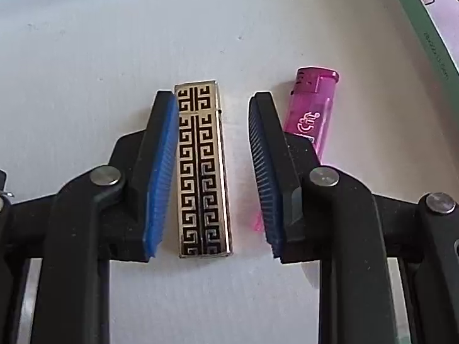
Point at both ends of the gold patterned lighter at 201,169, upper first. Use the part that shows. 199,80 and 203,257
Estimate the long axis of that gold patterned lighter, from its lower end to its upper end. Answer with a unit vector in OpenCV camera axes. [-0.05, -0.98, 0.21]
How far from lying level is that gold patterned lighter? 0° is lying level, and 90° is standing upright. 3°
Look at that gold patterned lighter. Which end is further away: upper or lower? the upper end
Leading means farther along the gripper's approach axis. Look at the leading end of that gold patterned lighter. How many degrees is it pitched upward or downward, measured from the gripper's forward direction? 38° upward
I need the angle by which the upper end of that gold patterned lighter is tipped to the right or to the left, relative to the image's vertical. 1° to the left
